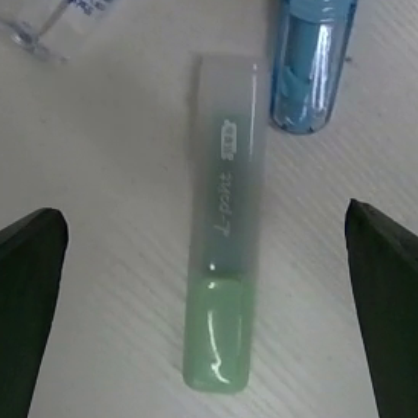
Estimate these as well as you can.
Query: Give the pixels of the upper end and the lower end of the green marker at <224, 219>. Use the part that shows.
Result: <231, 56> and <217, 392>
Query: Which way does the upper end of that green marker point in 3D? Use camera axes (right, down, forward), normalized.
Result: x=0.04, y=-0.97, z=-0.23
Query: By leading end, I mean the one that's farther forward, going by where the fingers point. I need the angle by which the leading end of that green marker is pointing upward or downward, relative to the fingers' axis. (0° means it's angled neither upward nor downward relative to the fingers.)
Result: Upward by 46°.
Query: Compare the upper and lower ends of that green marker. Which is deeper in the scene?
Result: The lower end.
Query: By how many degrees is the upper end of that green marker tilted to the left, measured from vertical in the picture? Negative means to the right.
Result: -2
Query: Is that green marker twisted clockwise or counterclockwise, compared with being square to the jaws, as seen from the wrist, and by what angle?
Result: Clockwise by 4°.
